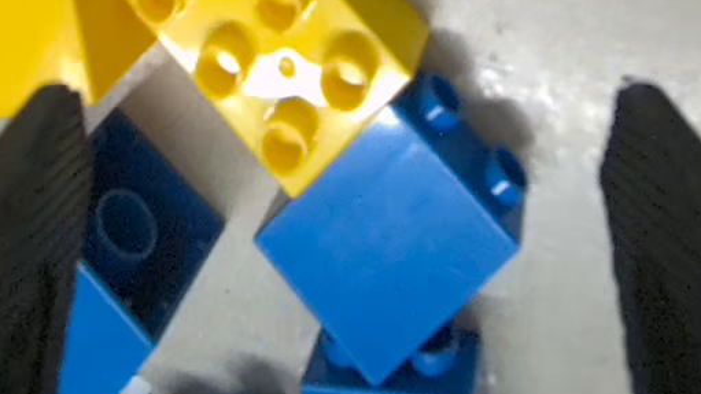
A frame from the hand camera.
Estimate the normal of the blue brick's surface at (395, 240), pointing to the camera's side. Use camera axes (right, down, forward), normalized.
(-0.25, 0.52, -0.82)

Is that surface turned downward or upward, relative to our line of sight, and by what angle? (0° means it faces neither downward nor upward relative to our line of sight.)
34° down

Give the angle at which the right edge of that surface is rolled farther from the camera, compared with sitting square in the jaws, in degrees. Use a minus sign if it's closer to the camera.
-14

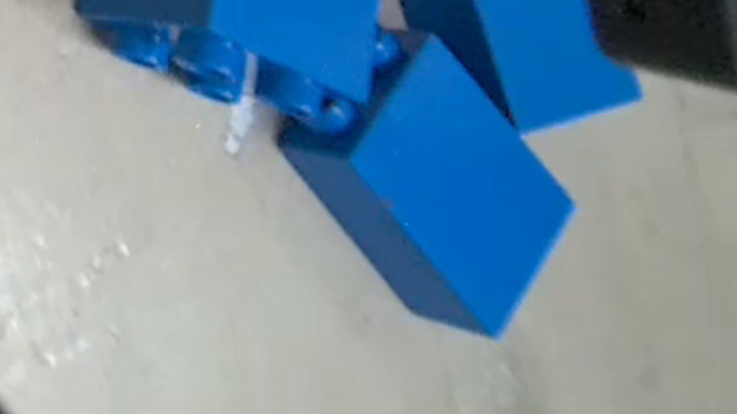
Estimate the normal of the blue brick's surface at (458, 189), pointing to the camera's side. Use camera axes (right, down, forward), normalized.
(0.71, 0.09, -0.69)

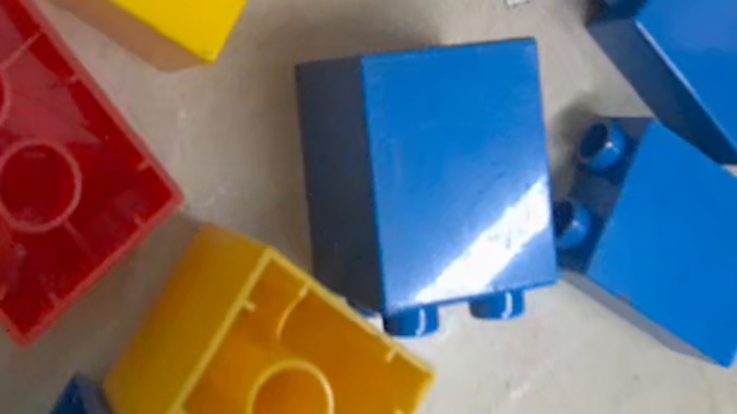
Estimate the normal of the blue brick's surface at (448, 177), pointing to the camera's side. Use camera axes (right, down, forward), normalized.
(0.33, 0.10, -0.94)

